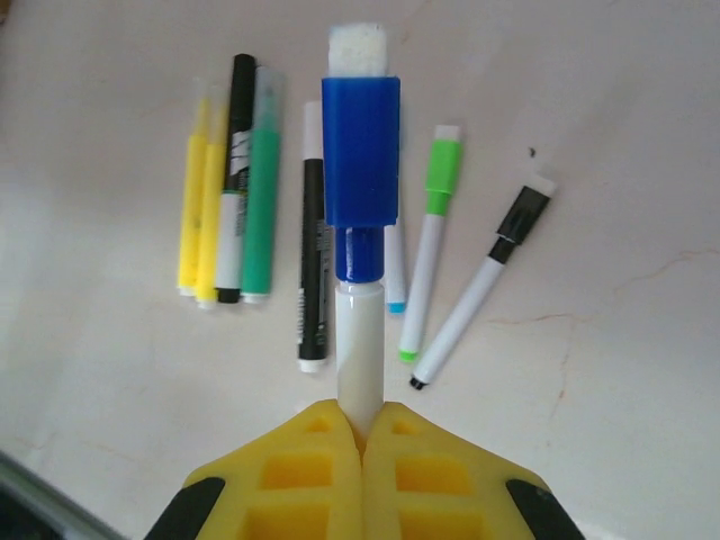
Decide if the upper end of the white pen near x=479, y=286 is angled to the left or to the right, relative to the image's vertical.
Right
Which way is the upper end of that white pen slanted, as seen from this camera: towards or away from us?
Towards
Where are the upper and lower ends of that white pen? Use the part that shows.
x=546, y=178 and x=416, y=389
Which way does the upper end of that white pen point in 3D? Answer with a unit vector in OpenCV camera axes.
(0.45, -0.85, -0.28)
